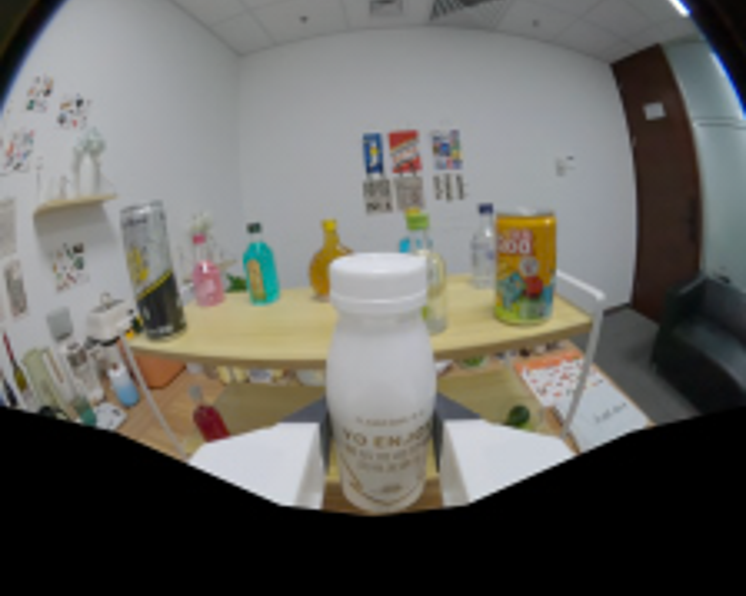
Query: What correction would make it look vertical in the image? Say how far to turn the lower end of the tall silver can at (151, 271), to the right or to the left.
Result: Turn it 12° left.
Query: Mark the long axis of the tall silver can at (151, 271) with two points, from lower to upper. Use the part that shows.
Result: (170, 337) and (141, 204)
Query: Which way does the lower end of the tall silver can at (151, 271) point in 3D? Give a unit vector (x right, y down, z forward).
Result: [0.10, 0.93, 0.34]
